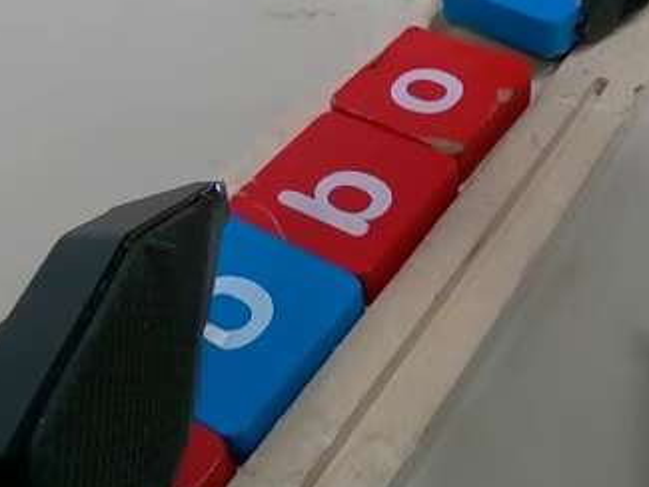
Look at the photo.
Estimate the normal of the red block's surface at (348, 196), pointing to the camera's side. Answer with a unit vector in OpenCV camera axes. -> (-0.12, -0.64, -0.76)
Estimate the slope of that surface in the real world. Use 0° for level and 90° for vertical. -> 1°
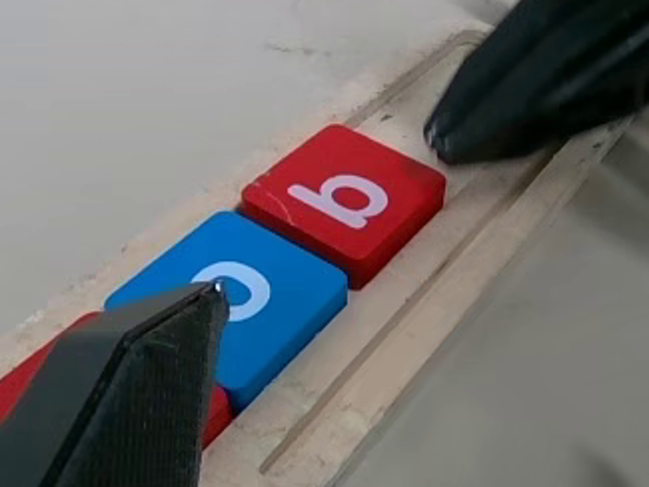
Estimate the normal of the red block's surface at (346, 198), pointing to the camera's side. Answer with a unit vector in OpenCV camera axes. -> (0.03, -0.73, -0.68)
